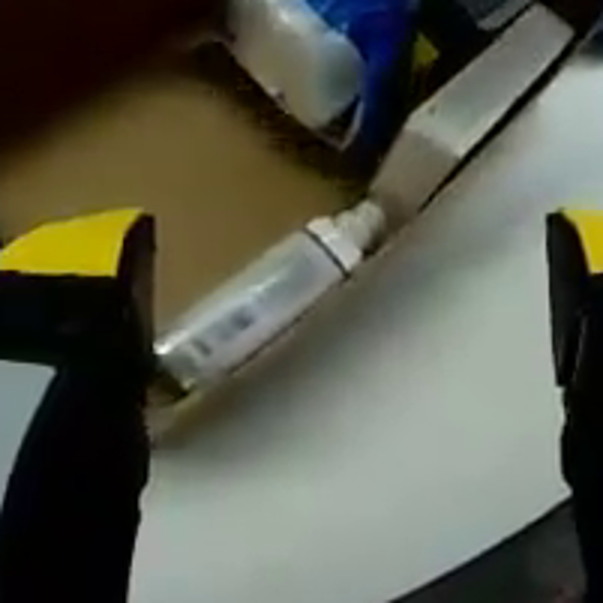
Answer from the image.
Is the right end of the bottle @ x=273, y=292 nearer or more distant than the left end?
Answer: more distant
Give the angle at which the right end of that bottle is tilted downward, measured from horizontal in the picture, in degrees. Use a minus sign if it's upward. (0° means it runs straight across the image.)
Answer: -38
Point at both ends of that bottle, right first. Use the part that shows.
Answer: x=377, y=205 and x=165, y=373
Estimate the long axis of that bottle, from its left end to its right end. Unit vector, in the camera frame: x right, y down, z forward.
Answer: (0.70, -0.62, 0.35)
